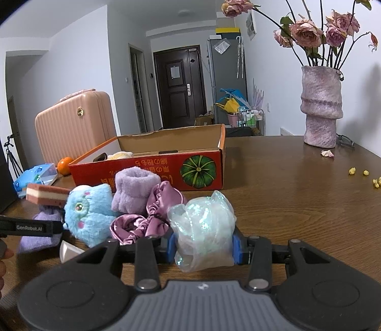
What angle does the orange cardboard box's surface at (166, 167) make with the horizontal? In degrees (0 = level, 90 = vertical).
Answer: 88 deg
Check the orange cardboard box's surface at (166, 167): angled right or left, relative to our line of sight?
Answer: left
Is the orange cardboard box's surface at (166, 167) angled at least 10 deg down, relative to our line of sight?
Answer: yes
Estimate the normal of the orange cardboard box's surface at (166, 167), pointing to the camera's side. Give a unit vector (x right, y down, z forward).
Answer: x=-0.17, y=0.42, z=-0.89
